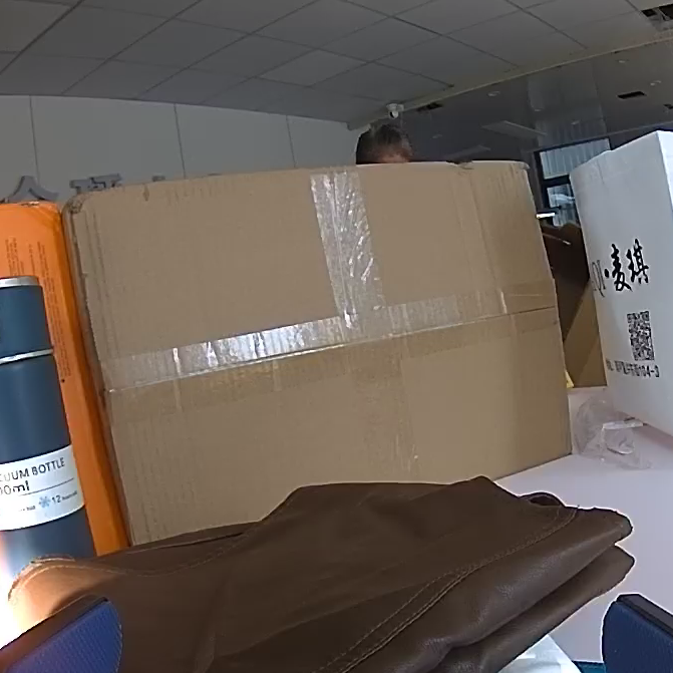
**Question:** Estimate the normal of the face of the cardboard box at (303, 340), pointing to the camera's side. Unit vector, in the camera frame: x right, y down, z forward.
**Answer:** x=0.46, y=-0.07, z=-0.89

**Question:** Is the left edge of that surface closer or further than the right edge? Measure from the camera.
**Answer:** closer

